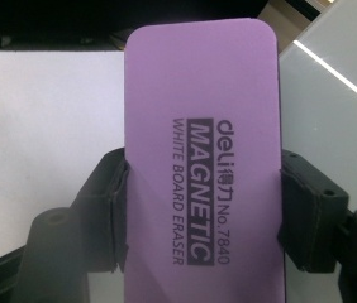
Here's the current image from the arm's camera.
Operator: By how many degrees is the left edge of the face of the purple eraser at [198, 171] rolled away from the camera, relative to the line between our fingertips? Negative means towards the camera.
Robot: 8
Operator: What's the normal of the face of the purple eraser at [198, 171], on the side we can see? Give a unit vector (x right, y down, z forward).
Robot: [-0.11, -0.03, -0.99]
